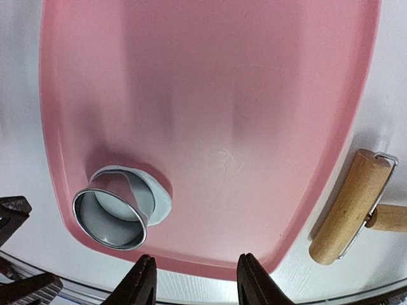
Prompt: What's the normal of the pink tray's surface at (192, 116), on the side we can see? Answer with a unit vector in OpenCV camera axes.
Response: [-0.07, 0.43, -0.90]

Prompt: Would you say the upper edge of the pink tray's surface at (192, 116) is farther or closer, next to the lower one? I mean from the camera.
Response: Closer

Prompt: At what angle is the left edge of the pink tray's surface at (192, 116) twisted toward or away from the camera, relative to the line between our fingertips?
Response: Away from the camera by 5°

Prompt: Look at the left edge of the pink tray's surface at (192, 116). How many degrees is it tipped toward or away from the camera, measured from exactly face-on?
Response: Away from the camera by 7°

